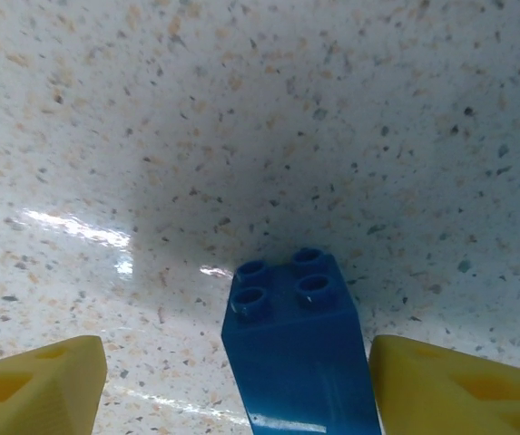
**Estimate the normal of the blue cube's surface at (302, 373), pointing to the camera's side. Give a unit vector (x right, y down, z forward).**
[-0.01, 0.29, -0.96]

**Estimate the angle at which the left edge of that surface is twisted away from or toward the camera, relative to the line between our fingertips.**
away by 4°

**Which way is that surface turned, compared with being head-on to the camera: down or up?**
down

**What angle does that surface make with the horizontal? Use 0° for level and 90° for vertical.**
1°

